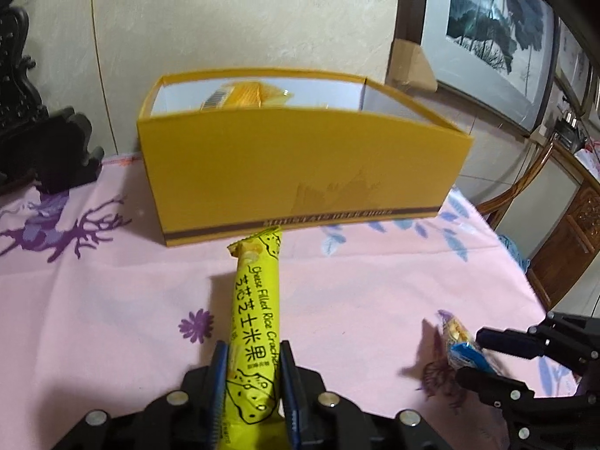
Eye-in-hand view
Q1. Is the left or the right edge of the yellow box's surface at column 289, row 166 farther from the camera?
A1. Right.

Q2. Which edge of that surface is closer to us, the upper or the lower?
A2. Upper.

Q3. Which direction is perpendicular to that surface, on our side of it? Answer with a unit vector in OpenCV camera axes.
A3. (0.32, 0.66, -0.68)

